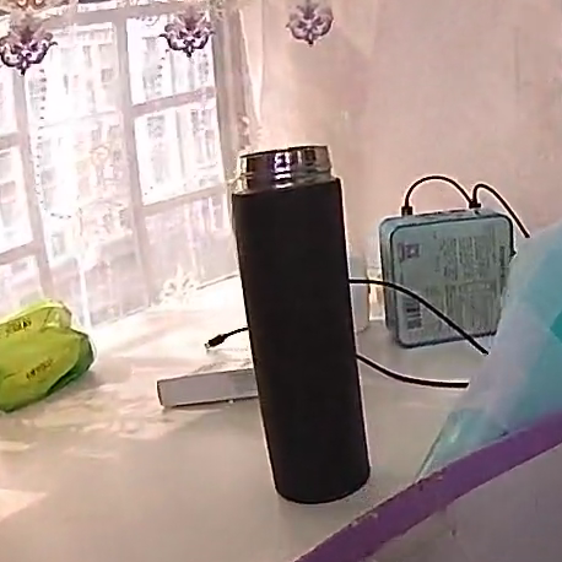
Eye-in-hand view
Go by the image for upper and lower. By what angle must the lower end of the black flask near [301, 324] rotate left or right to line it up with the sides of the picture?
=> turn it left by 7°
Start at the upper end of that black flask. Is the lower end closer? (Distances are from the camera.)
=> no
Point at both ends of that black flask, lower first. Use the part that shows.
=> [326, 503] and [285, 146]
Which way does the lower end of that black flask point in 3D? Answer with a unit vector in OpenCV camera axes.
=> x=0.13, y=0.97, z=0.20
